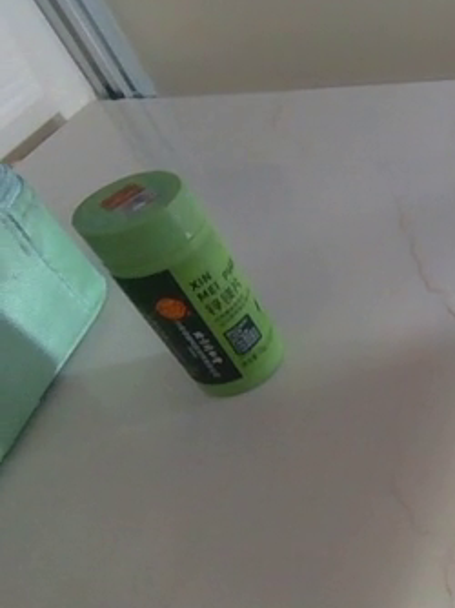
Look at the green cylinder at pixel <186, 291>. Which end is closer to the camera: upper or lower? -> Upper.
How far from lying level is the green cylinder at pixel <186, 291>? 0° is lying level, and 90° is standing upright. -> 87°.
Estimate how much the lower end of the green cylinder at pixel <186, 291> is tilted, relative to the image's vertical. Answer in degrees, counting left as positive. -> -33
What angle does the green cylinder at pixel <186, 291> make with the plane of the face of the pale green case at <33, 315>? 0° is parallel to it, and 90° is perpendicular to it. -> 0°.
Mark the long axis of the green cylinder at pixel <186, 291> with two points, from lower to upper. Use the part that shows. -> <250, 390> and <115, 180>
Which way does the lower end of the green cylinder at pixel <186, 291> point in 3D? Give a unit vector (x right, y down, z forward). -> (0.41, 0.76, 0.50)
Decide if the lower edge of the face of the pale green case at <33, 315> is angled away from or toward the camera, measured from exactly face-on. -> Toward.
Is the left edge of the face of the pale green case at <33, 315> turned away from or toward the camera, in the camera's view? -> Toward.
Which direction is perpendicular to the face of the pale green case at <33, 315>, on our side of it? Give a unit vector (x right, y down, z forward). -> (0.86, -0.14, -0.49)
